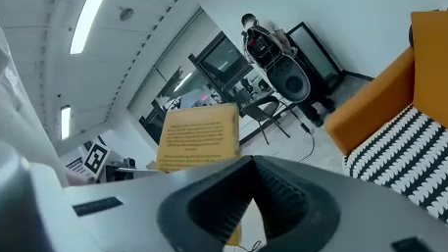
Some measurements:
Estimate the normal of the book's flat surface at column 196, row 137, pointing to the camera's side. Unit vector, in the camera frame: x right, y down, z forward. x=-0.28, y=-0.36, z=-0.89
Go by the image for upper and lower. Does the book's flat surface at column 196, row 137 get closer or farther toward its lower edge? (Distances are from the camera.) Closer
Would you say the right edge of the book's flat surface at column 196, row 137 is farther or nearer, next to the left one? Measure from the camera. Nearer
